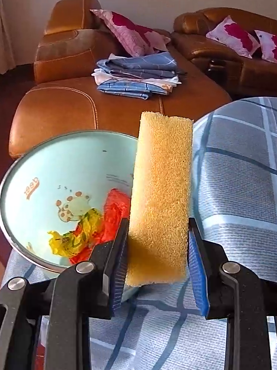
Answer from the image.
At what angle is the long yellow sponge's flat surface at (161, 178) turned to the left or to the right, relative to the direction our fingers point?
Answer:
To the right by 8°.
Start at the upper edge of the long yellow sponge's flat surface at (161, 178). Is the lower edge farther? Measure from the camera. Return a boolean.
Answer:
False
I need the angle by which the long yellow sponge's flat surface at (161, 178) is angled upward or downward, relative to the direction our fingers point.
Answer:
Upward by 31°.
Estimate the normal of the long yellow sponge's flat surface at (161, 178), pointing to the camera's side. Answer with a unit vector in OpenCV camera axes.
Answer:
(0.06, -0.20, -0.98)
